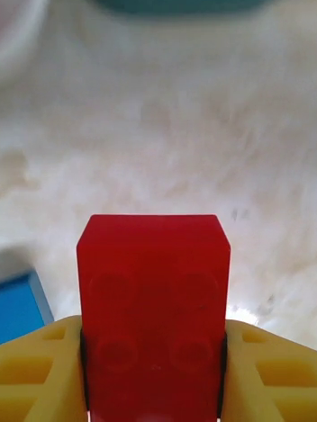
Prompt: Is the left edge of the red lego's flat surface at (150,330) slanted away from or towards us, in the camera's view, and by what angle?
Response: 2° towards us.

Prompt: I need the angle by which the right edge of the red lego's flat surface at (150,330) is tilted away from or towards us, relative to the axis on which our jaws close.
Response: 2° away from us.

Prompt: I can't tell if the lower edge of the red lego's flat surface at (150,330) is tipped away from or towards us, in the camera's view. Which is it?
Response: Away from us.

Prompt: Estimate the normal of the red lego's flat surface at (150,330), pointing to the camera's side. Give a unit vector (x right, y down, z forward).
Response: x=0.04, y=0.20, z=-0.98

